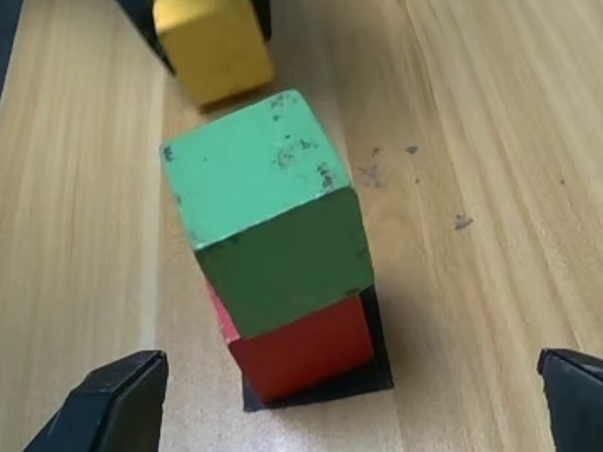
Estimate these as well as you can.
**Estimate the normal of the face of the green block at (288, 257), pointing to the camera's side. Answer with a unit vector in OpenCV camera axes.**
(0.29, 0.60, -0.74)

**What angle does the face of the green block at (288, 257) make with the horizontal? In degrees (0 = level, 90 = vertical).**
85 degrees.

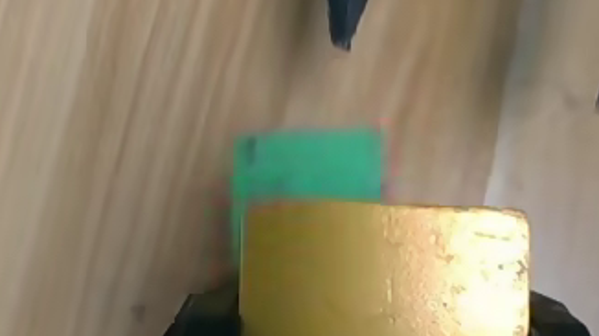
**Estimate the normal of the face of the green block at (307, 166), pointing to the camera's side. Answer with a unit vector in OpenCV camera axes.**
(-0.02, -0.36, -0.93)

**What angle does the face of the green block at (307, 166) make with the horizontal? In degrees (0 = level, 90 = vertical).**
5 degrees.

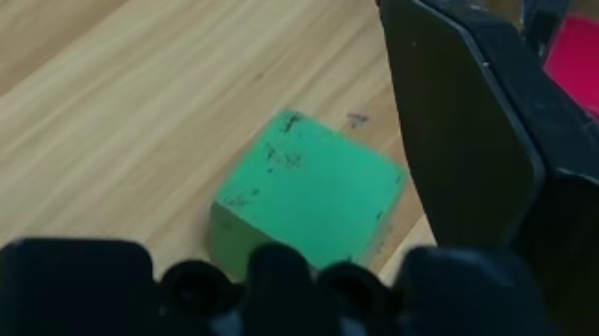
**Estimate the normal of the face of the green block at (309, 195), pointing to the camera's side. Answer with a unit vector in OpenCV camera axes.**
(0.05, -0.54, -0.84)

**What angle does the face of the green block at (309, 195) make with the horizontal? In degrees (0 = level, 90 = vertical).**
3 degrees.

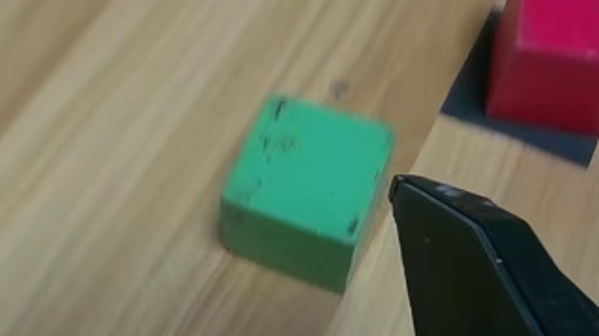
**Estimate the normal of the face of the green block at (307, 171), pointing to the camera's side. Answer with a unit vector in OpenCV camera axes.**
(-0.02, -0.47, -0.88)

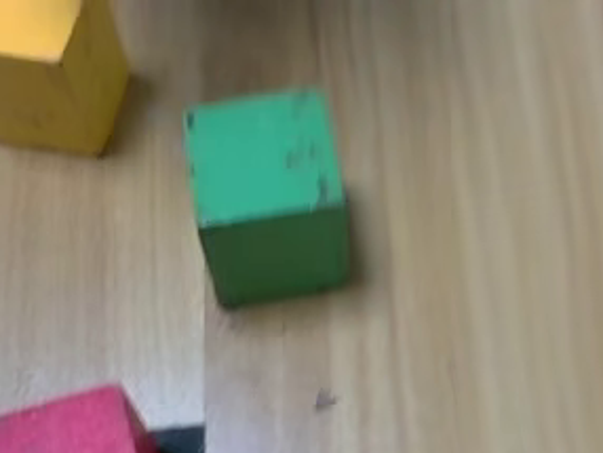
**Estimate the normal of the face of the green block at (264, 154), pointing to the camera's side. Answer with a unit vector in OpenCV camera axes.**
(-0.03, -0.62, -0.78)

